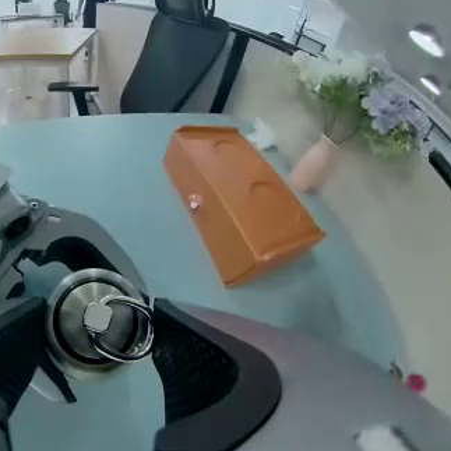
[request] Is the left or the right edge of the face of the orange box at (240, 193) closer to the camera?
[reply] left
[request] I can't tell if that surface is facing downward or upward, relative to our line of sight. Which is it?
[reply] up
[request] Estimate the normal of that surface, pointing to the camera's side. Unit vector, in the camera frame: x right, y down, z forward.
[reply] x=0.46, y=-0.54, z=-0.71
